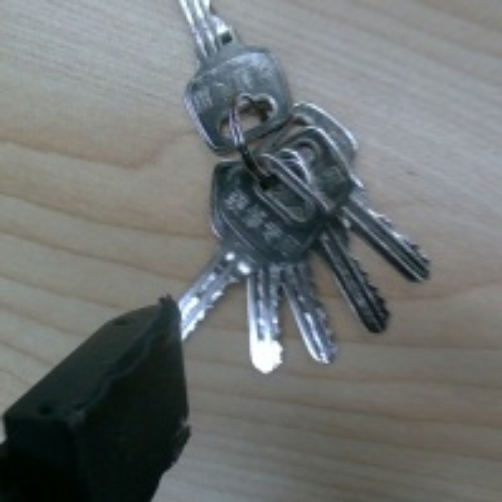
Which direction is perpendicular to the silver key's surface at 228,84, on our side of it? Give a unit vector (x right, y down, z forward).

x=-0.18, y=-0.01, z=-0.98

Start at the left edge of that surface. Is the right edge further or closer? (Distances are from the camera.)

Closer

